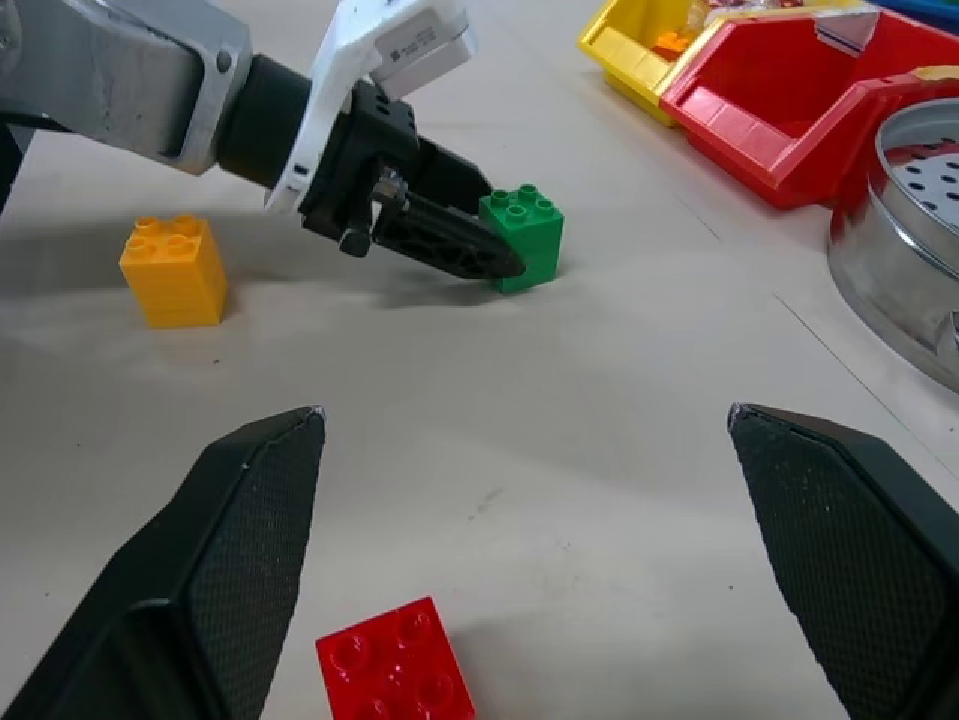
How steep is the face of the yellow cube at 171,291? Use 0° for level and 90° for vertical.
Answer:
88 degrees
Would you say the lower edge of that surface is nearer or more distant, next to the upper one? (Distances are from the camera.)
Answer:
More distant
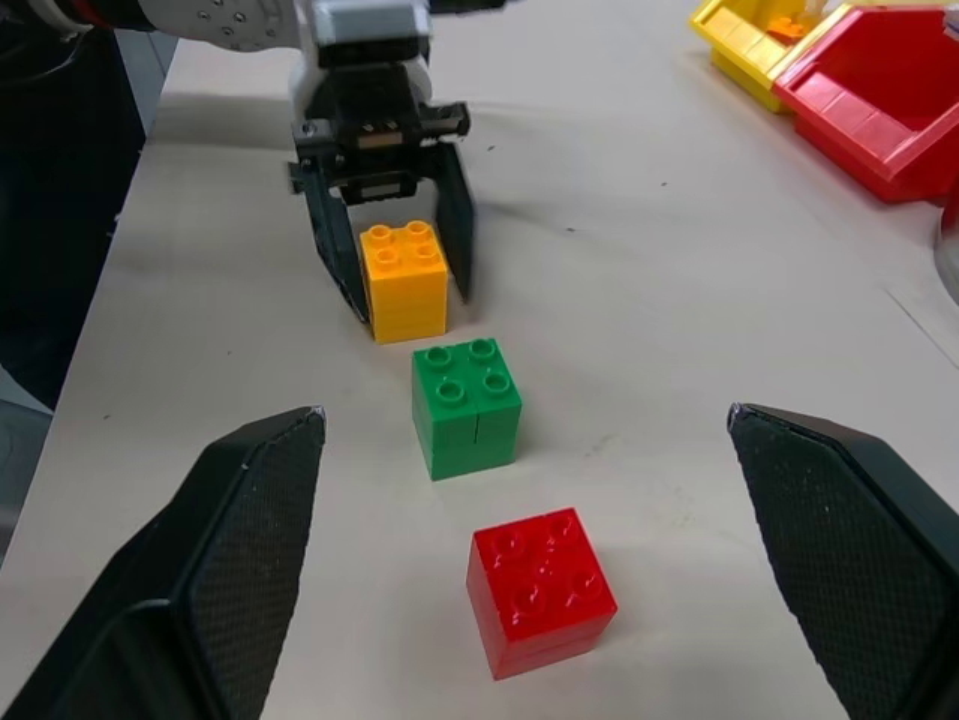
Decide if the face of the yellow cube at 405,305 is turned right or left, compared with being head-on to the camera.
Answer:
Right
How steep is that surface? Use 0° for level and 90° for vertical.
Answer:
87 degrees
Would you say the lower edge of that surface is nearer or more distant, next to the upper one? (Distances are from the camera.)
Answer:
More distant
